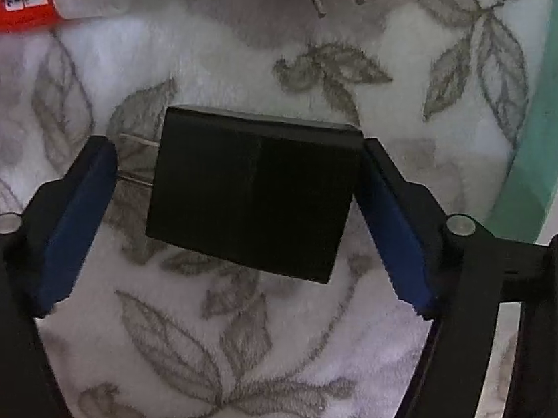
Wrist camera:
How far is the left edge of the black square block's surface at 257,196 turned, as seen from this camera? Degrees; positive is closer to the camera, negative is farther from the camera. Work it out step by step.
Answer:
Normal (right, down, forward): (-0.07, 0.31, -0.95)
Result: -7
